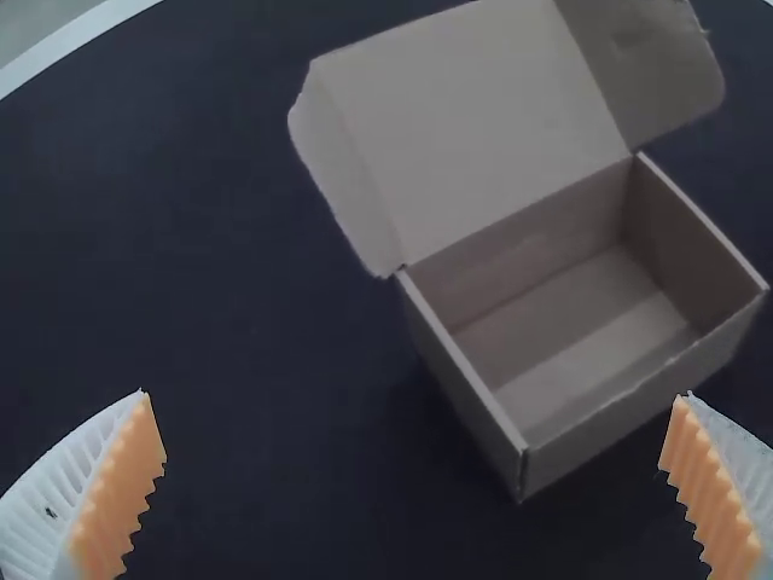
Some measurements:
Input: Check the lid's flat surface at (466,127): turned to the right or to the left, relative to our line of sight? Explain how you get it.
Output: Normal (right, down, forward): x=0.19, y=0.07, z=-0.98
Result: right
